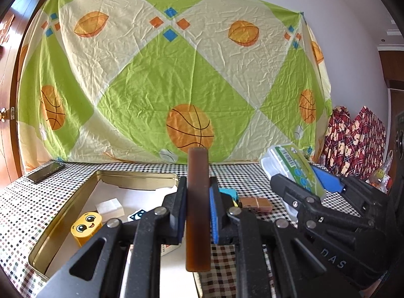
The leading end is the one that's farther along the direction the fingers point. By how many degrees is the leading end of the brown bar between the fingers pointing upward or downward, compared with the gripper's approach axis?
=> 45° upward
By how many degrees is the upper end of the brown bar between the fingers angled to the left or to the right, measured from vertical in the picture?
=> 0°
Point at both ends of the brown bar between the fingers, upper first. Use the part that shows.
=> (198, 147) and (198, 271)
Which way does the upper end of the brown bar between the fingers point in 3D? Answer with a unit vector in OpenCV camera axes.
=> x=-0.01, y=-0.89, z=0.45
